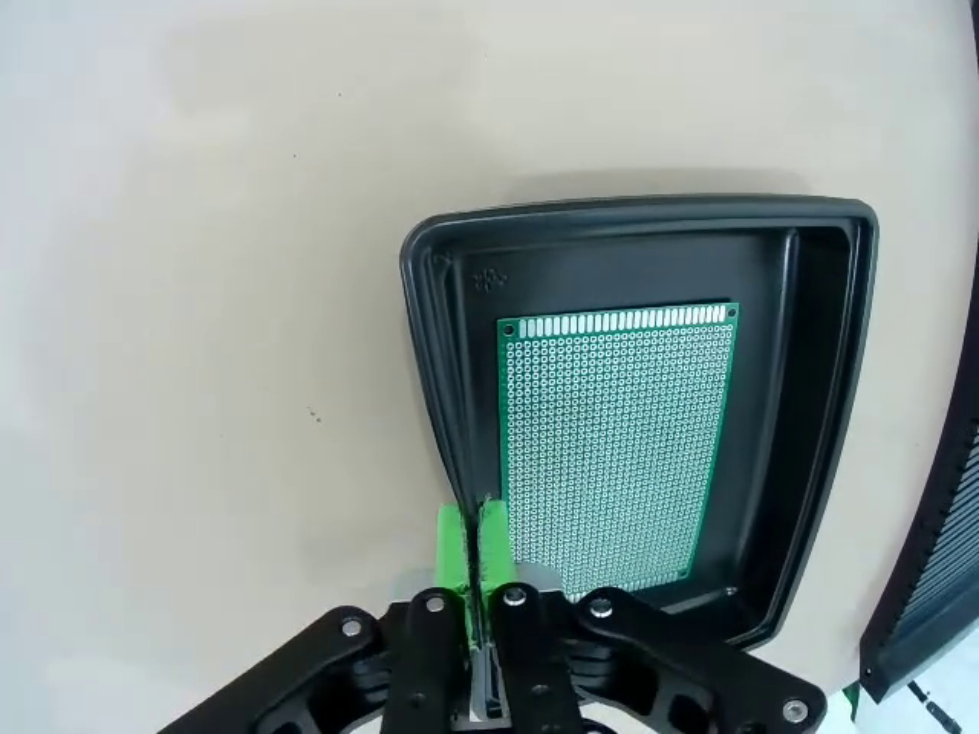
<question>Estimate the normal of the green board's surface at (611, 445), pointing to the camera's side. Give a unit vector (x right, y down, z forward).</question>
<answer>(0.18, 0.38, -0.91)</answer>
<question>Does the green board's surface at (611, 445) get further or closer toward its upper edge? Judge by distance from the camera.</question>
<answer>Closer</answer>
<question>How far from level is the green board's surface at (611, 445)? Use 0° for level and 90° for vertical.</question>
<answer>2°</answer>
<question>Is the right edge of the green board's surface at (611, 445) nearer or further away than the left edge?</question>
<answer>Further away</answer>
